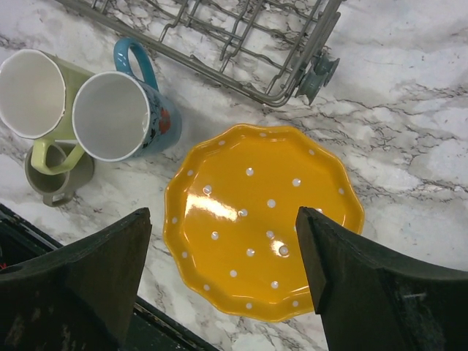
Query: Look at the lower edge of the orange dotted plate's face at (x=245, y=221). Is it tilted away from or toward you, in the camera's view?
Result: away
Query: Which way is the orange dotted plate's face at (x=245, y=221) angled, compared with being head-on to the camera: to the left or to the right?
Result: left
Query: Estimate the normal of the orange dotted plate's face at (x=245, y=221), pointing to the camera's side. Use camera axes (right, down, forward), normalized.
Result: (-0.23, 0.08, -0.97)
